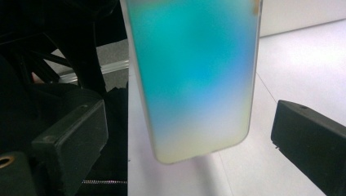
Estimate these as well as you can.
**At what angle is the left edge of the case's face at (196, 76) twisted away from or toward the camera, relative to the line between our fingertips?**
12° toward.

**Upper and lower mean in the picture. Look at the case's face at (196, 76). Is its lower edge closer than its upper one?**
No.

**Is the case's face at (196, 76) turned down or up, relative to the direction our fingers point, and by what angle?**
5° down.

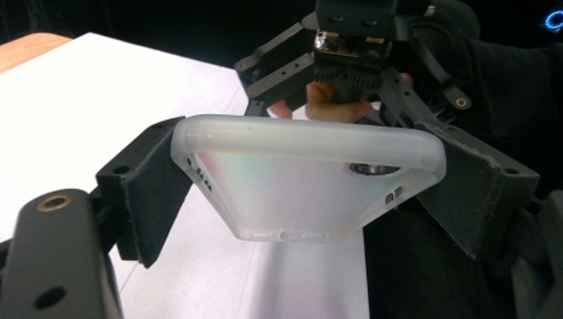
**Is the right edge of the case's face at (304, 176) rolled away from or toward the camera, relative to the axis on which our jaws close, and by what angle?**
2° toward.

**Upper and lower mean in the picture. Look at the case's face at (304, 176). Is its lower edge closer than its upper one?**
No.

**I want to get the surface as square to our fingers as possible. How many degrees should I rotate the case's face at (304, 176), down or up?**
Turn it 39° up.

